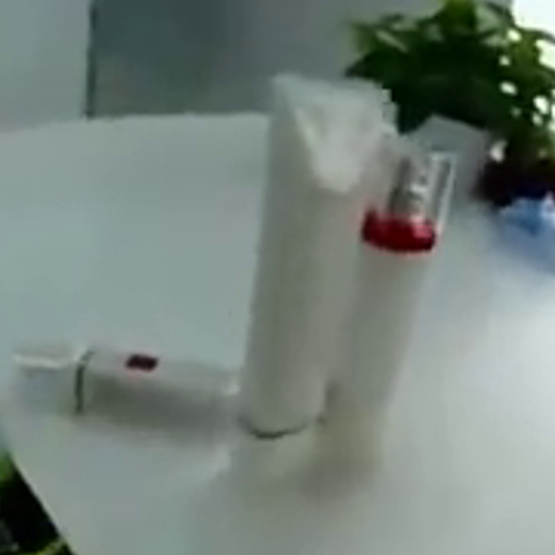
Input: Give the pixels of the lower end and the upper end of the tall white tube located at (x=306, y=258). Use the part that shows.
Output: (x=270, y=439) and (x=336, y=80)
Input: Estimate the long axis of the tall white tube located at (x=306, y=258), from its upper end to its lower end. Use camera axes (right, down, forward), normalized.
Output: x=-0.17, y=0.94, z=0.30
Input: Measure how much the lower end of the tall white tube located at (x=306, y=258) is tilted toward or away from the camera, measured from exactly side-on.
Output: 17° away.
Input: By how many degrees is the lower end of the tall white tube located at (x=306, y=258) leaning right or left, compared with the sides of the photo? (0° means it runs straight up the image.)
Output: 10° left.
